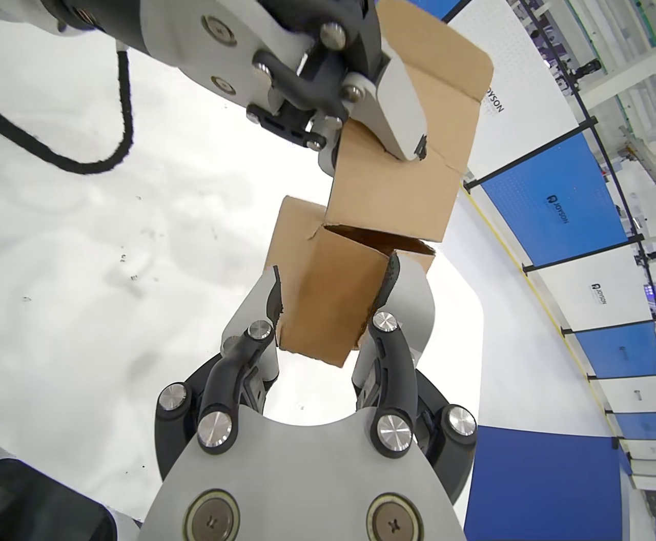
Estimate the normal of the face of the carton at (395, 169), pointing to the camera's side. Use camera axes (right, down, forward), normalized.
x=0.30, y=0.32, z=-0.90
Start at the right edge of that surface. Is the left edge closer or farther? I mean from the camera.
Closer.
